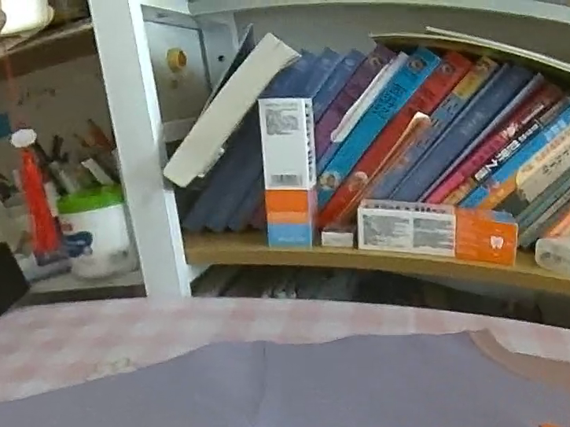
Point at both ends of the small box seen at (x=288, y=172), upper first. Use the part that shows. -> (x=284, y=98) and (x=291, y=247)
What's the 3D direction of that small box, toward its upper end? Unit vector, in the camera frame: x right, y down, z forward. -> (-0.02, -0.98, -0.20)
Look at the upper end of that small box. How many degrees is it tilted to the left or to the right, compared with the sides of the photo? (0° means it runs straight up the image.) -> To the left by 3 deg.
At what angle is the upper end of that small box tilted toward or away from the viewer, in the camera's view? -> Toward the viewer by 8 deg.
